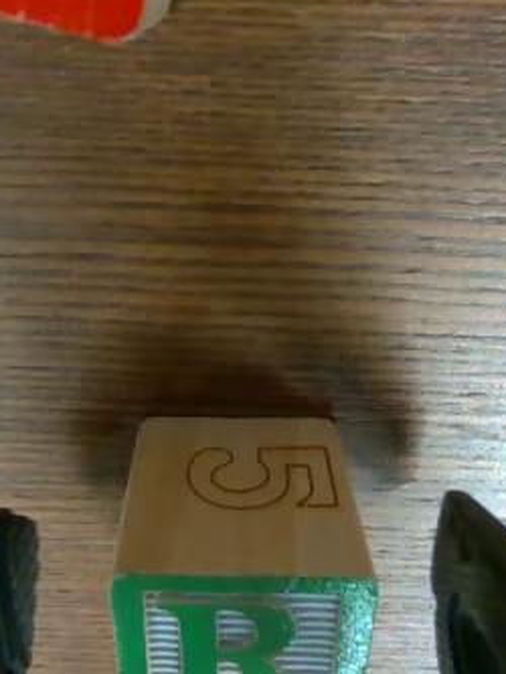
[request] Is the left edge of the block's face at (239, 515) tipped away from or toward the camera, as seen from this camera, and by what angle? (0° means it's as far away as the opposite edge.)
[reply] 1 deg toward the camera.
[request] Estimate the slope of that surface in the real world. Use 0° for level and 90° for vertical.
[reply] 86 deg.
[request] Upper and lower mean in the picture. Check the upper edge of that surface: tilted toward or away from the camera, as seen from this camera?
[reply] Away from the camera.
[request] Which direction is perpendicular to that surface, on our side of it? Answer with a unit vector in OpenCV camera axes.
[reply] [0.02, -0.85, -0.53]
